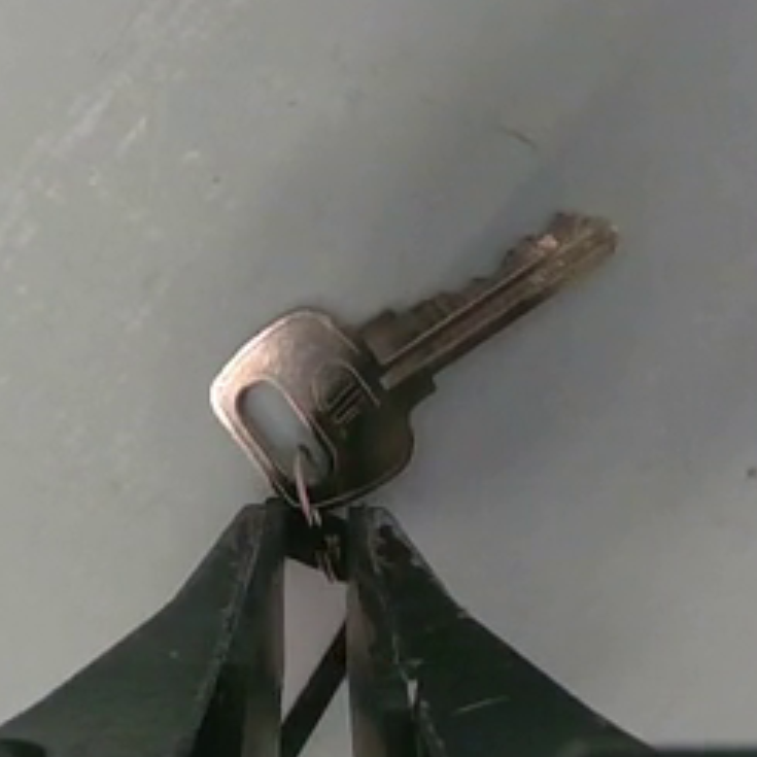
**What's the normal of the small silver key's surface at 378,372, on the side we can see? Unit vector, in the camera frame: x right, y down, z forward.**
[-0.11, 0.10, -0.99]

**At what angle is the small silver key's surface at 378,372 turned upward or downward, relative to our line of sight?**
6° down

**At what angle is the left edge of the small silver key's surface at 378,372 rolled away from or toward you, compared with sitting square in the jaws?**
9° away

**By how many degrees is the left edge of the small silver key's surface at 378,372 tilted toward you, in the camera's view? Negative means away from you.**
-7

